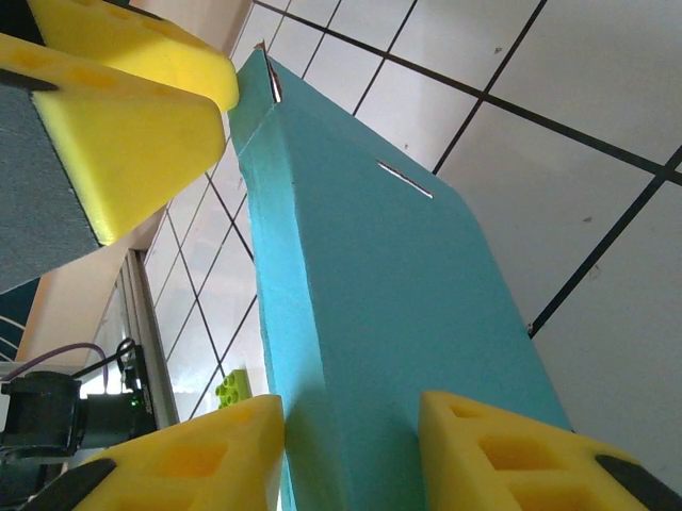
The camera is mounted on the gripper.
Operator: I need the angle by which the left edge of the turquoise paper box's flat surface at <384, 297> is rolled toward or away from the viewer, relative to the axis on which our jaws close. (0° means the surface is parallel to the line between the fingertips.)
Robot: 45 deg toward the viewer.
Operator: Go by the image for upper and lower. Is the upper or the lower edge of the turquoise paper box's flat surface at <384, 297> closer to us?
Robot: The lower edge.
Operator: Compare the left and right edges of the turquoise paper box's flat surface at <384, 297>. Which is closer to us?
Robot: The left edge.
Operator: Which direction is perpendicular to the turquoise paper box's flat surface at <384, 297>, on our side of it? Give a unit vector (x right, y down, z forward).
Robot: [0.69, -0.49, -0.54]
